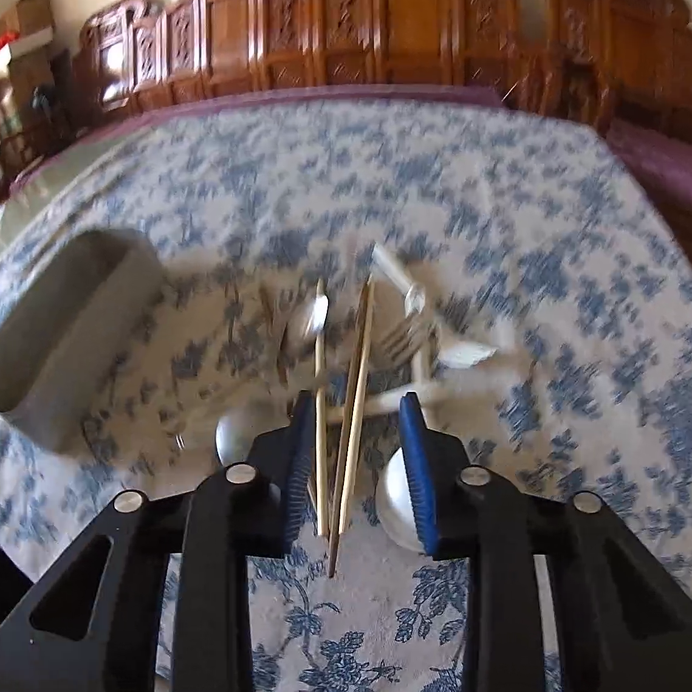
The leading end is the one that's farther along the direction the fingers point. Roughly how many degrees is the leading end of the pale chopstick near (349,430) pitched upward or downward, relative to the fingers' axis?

up by 27 degrees

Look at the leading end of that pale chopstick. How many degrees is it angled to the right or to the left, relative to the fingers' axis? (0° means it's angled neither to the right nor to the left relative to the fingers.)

right by 7 degrees

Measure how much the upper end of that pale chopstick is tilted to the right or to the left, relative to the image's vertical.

right by 8 degrees

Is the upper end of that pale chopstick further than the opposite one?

yes

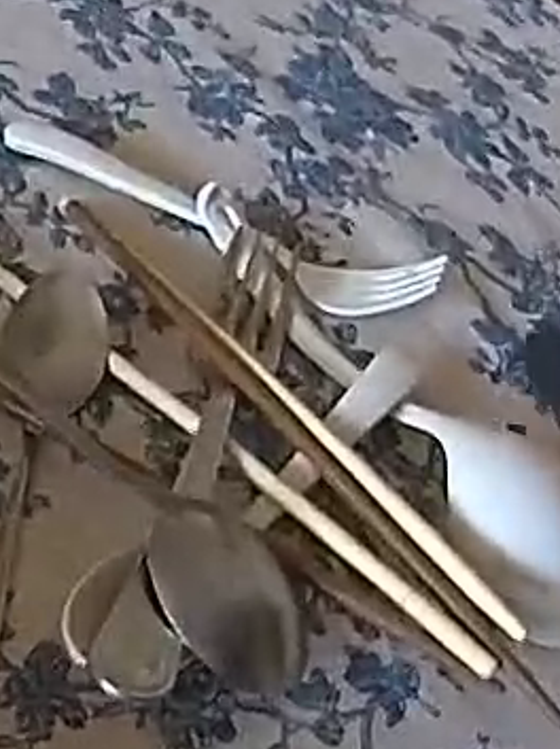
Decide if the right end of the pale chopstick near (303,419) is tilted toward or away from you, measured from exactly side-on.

toward

